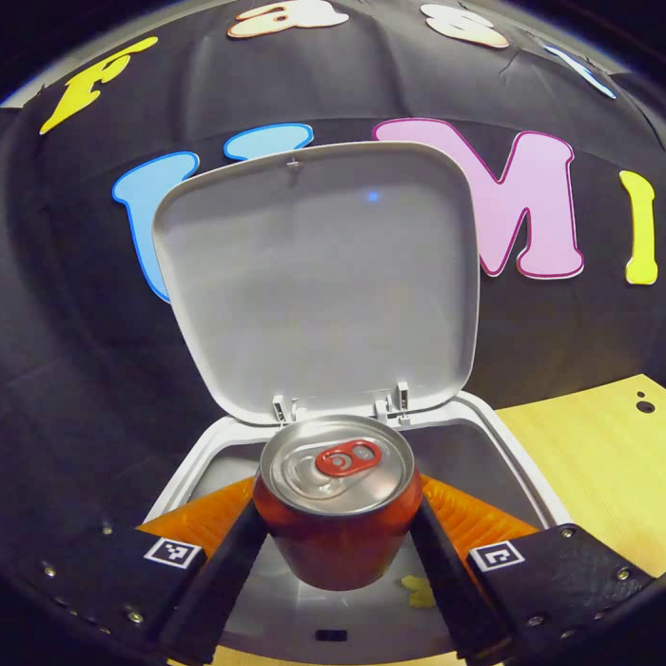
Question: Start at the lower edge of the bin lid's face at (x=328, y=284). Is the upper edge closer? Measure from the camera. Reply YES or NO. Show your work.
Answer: Normal (right, down, forward): (0.04, 0.41, -0.91)
Result: YES

